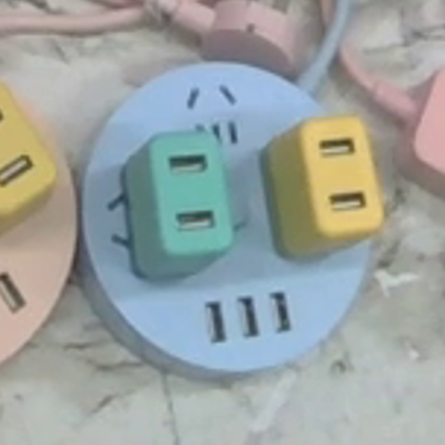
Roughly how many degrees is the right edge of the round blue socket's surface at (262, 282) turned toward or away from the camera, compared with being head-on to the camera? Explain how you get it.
Normal (right, down, forward): x=0.27, y=-0.17, z=-0.95
Result: 17 degrees away
